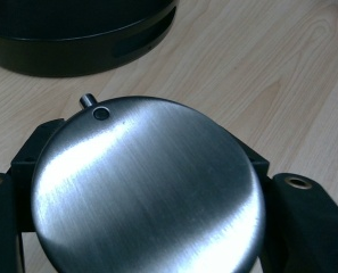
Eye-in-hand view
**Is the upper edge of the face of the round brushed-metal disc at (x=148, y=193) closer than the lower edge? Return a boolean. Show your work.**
Normal (right, down, forward): x=0.16, y=-0.53, z=-0.83
Result: False

